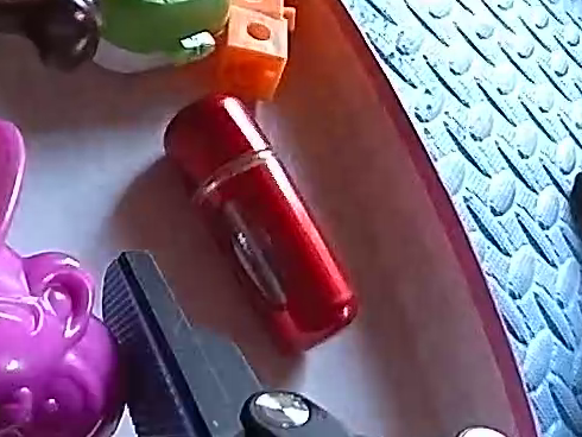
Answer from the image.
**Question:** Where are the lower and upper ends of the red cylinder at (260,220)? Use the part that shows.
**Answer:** (326,339) and (190,103)

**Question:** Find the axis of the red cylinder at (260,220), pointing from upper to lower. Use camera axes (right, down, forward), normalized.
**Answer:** x=0.52, y=0.84, z=-0.12

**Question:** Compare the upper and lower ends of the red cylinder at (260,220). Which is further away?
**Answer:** the upper end

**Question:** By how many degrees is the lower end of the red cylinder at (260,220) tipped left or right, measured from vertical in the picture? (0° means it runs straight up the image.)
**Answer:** right by 30 degrees

